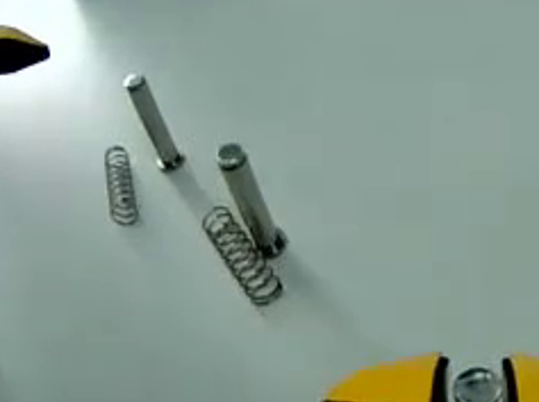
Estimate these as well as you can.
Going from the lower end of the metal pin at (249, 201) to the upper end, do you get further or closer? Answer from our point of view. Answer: Closer
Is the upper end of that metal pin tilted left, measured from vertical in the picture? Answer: Yes
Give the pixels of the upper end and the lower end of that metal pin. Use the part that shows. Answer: (225, 144) and (276, 256)
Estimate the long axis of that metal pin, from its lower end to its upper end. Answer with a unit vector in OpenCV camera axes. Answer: [-0.26, -0.63, -0.73]
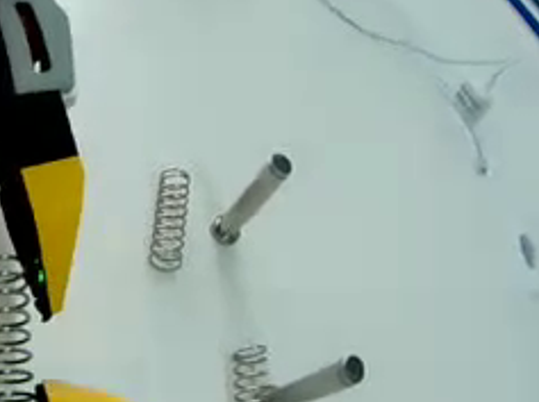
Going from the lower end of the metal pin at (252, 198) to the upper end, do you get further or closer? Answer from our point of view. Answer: Closer
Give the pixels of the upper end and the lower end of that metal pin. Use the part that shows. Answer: (287, 157) and (216, 239)
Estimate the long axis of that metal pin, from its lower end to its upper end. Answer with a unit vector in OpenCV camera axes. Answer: [0.51, -0.54, -0.67]
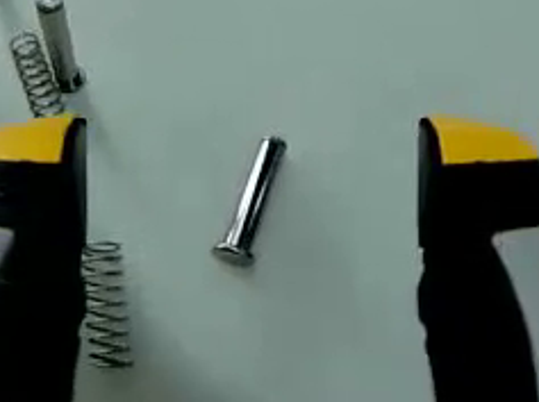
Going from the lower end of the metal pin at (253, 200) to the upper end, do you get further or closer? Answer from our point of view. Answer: Further
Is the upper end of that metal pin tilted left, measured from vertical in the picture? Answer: No
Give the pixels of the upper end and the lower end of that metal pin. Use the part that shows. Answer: (275, 136) and (230, 263)
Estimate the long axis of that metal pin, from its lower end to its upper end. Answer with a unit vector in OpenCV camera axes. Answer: [0.26, -0.87, 0.42]
